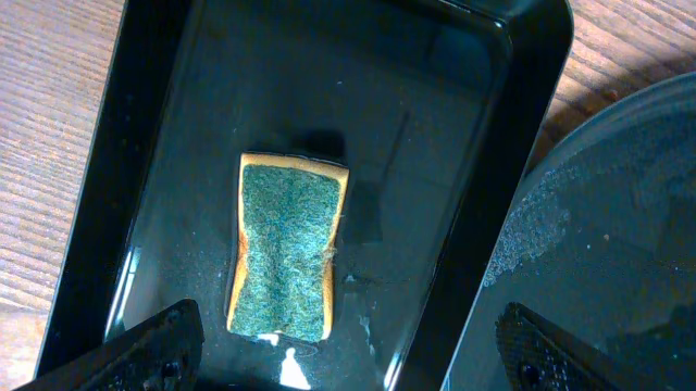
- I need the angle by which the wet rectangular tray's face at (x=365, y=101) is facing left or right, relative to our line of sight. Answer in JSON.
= {"direction": "right", "degrees": 8}
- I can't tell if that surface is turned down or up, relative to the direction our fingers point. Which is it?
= Up
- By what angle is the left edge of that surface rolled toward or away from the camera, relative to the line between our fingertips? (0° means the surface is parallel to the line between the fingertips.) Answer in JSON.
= {"direction": "toward", "degrees": 6}
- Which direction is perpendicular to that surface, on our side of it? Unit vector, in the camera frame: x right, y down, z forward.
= x=0.09, y=0.14, z=-0.99
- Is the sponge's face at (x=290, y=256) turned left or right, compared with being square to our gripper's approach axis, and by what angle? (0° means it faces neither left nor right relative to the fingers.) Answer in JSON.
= {"direction": "right", "degrees": 7}
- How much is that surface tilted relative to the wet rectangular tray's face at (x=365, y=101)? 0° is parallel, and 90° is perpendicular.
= 3°
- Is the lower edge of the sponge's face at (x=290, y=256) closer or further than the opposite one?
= Further
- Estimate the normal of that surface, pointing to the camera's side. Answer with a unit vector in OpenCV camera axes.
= x=0.10, y=0.19, z=-0.98
